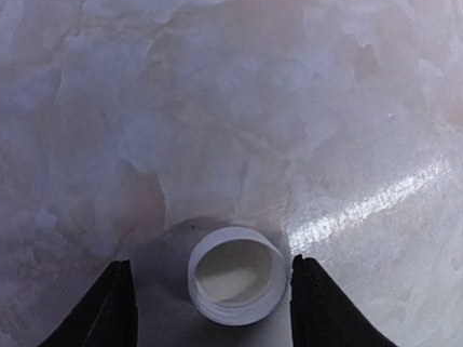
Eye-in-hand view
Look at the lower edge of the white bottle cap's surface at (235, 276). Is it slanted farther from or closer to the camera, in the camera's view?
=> farther from the camera
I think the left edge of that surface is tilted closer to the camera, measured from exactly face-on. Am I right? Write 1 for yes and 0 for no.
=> 1
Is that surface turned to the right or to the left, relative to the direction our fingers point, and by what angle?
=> to the right by 6°
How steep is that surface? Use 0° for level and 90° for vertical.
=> 1°
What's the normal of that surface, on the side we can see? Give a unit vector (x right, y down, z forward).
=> x=0.14, y=0.13, z=-0.98
